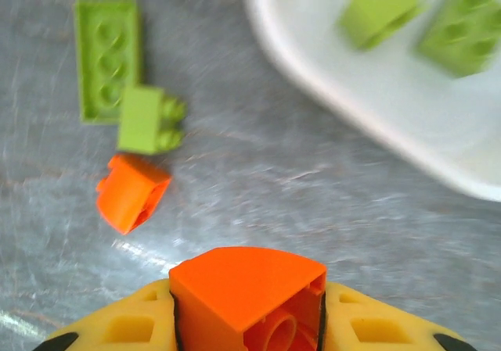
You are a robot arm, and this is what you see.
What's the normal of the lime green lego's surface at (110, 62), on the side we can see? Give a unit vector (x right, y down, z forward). (-0.07, 0.15, -0.99)
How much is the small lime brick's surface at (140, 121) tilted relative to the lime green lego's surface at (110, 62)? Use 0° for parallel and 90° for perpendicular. 2 degrees
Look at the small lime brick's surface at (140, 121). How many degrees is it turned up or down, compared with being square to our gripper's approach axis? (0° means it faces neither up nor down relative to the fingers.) 16 degrees up
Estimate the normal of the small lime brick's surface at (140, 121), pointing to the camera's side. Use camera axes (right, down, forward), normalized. (-0.05, 0.13, -0.99)
